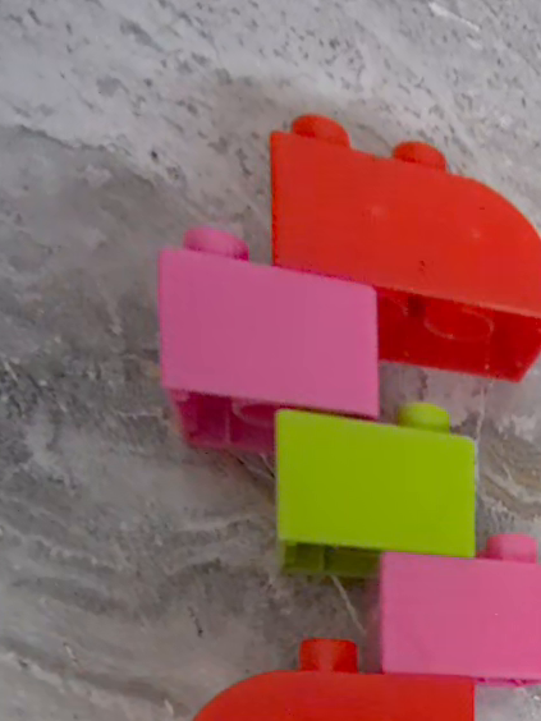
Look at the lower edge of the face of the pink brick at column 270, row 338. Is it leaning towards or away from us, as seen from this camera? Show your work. Normal (right, down, forward): [0.00, -0.35, -0.94]
Result: towards
